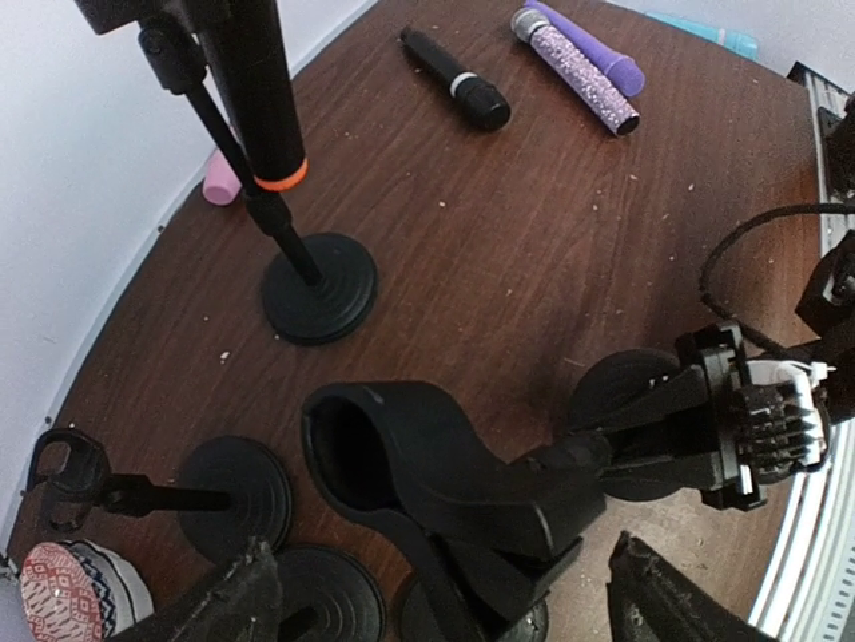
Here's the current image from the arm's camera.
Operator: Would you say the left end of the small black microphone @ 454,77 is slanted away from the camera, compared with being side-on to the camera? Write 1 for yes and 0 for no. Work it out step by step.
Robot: Ends: left 403,30; right 503,125
Axis, right to left (right, down, forward): [-0.43, -0.79, 0.45]
Result: 1
